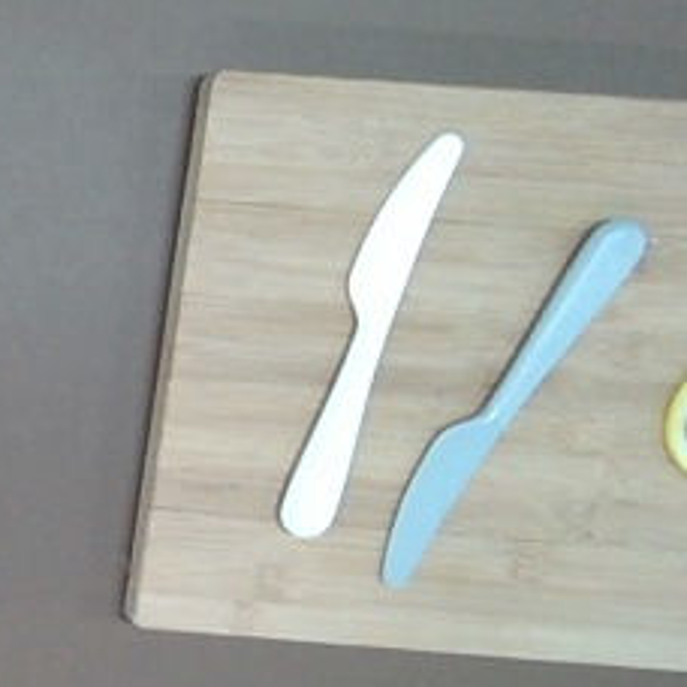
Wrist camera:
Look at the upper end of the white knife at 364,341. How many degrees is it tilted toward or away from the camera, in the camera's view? Away from the camera by 2 deg.
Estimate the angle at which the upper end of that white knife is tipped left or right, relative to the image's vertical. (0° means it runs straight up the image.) Right by 18 deg.
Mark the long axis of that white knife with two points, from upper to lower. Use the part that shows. 431,130 and 301,537
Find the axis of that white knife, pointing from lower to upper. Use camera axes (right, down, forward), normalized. x=0.25, y=-0.97, z=0.02
